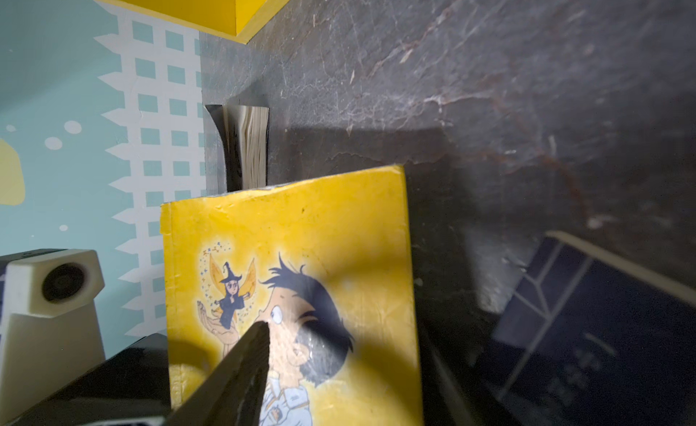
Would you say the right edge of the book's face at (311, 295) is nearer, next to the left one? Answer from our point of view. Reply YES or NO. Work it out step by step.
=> Normal (right, down, forward): (-0.46, 0.06, -0.89)
Result: YES
